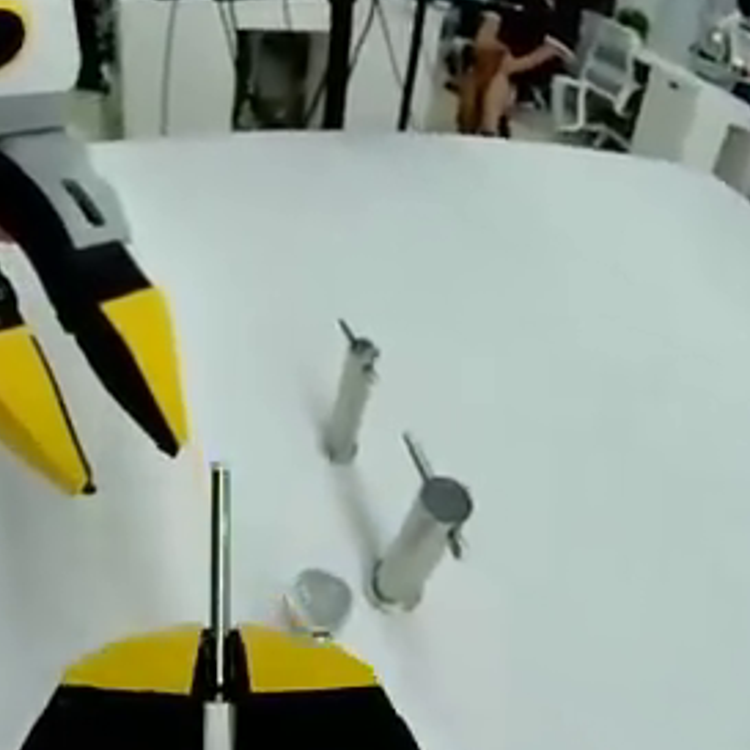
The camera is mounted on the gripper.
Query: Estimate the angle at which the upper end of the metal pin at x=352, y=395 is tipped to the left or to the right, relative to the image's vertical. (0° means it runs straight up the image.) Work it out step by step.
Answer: Ends: upper x=369, y=328; lower x=334, y=463
Result: 15° right.
